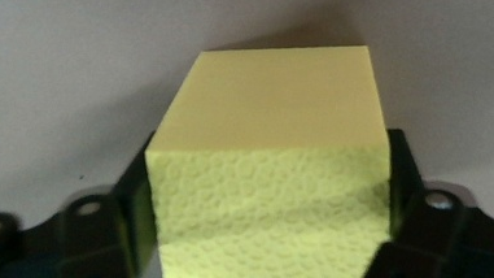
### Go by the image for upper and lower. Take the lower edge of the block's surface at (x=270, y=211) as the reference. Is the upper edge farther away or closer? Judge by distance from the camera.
closer

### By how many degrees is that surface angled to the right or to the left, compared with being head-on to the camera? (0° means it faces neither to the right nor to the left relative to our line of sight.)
5 deg left

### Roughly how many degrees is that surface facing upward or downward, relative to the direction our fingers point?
2 deg down

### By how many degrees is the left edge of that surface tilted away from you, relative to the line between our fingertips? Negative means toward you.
1

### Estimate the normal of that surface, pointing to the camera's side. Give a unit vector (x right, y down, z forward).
[-0.12, 0.46, -0.88]

